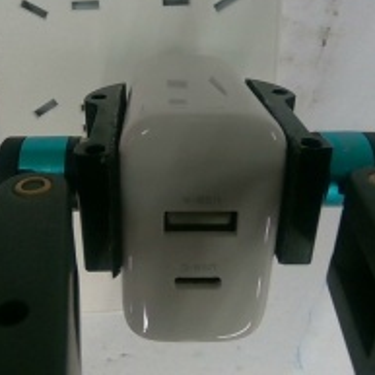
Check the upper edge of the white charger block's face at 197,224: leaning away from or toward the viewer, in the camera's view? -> Toward
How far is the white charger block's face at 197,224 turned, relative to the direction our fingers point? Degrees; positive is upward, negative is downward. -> -2
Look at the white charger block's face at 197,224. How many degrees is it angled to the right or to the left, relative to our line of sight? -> 7 degrees right
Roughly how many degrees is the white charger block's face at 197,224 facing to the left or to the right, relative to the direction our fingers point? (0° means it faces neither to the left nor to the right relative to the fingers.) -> 0 degrees
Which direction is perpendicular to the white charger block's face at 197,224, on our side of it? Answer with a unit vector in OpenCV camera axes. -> [0.08, 0.44, -0.89]
